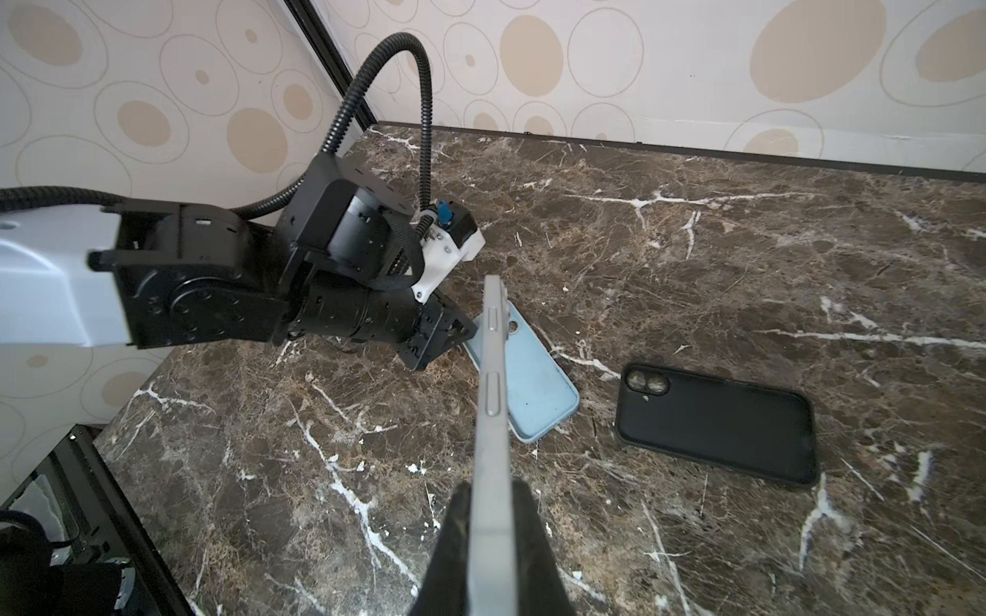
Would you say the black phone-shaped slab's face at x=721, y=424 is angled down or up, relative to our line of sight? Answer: Up.
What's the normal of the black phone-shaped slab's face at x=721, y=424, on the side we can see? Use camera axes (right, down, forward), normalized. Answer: [-0.25, -0.52, -0.82]
